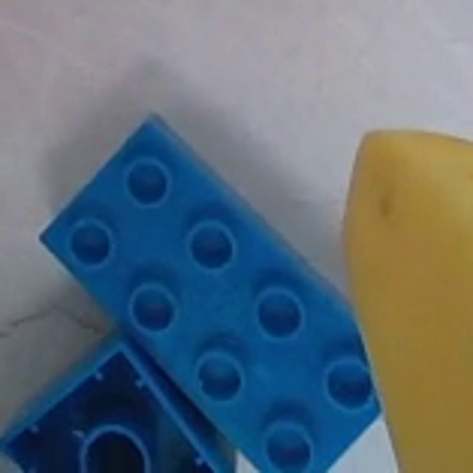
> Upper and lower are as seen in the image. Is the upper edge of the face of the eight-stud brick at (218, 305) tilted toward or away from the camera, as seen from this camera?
toward the camera
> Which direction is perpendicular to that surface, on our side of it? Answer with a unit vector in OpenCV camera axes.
x=0.01, y=0.15, z=-0.99
